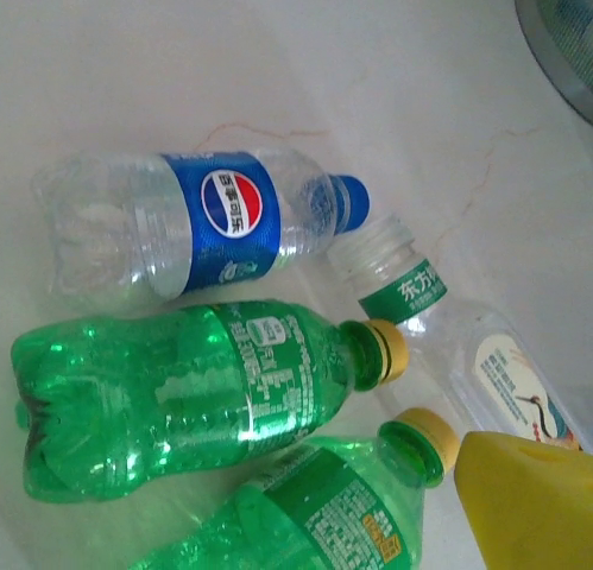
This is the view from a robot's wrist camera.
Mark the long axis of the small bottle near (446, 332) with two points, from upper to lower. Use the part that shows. (352, 230) and (561, 458)
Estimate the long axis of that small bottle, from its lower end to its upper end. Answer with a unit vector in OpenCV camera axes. [-0.64, -0.76, 0.11]
